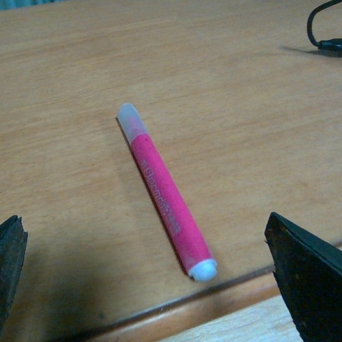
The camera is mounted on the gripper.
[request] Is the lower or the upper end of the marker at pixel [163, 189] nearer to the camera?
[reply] The lower end.
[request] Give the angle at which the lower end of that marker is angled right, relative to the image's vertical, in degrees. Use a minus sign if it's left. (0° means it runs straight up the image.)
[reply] 25
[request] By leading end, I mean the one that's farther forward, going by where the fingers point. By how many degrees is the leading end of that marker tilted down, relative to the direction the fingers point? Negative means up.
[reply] -18
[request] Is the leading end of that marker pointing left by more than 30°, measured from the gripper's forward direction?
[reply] No.
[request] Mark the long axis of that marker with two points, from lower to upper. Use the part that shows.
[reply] [206, 281] and [122, 104]
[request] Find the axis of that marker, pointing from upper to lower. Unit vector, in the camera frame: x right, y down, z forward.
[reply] x=0.37, y=0.73, z=-0.58
